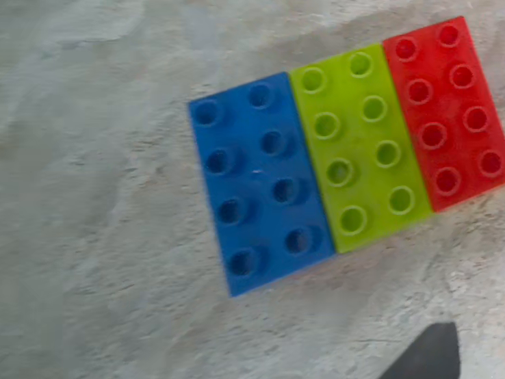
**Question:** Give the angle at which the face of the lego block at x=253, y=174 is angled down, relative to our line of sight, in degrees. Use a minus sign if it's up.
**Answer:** -7

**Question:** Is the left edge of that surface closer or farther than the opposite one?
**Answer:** Farther.

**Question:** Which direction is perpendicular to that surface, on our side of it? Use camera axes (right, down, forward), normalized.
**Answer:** (-0.42, -0.08, -0.91)

